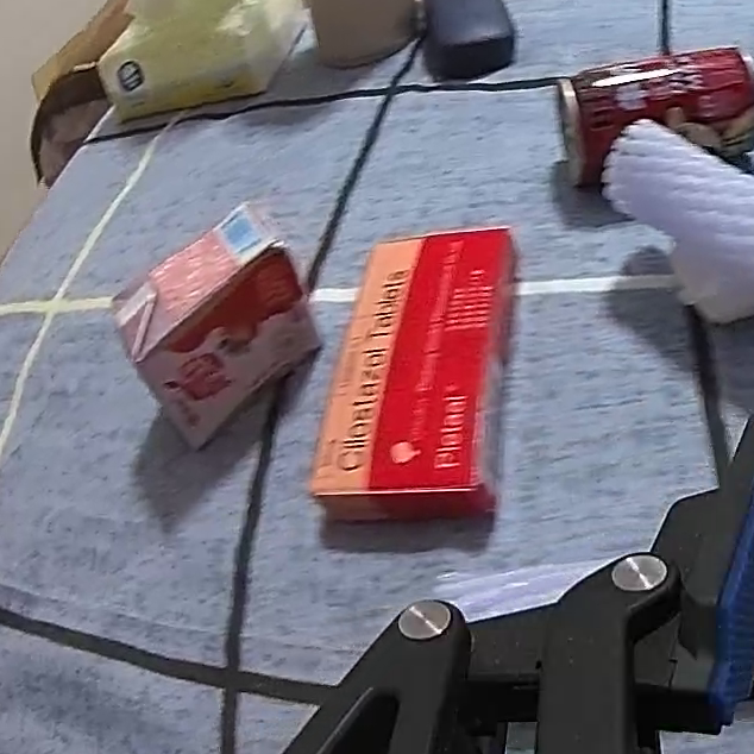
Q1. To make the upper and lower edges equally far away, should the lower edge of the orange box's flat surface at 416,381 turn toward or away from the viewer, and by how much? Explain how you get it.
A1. Normal (right, down, forward): (-0.39, -0.61, -0.69)
Result: Turn it 40° away from the viewer.

